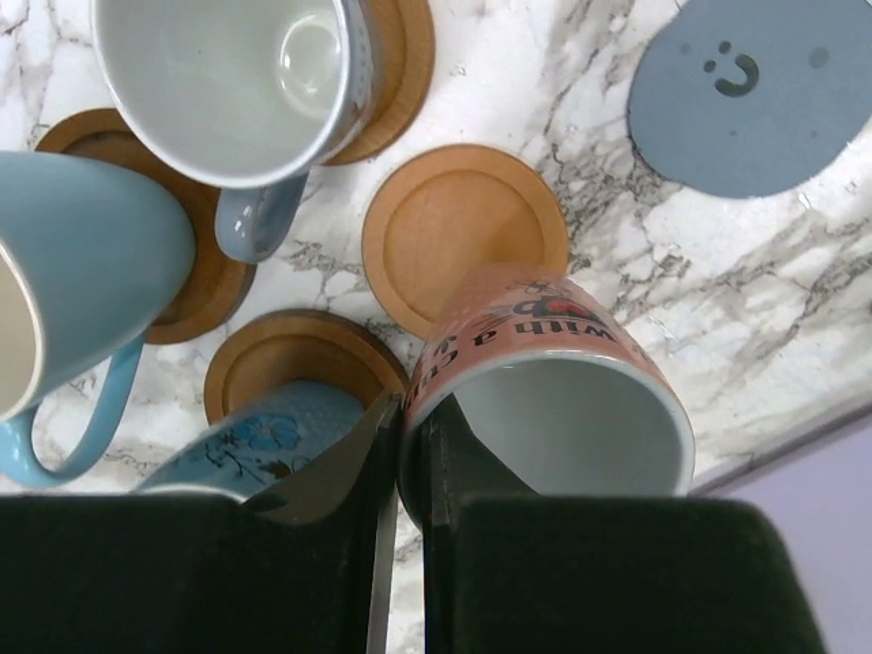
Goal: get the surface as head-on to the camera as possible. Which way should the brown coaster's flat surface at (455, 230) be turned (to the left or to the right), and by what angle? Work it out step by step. Normal (right, down, forward): (-0.14, 0.34, -0.93)
Result: turn it right by 6 deg
